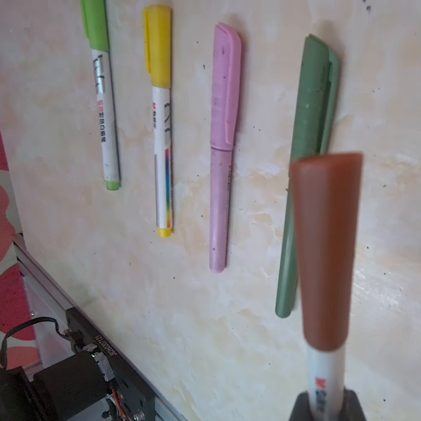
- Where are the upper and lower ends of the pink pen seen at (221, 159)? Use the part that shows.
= (227, 24) and (216, 272)
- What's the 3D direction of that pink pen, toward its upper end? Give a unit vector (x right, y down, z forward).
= (0.04, -0.91, -0.40)
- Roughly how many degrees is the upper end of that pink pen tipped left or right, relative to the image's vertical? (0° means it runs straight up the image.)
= 3° right
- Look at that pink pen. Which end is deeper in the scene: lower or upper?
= The lower end
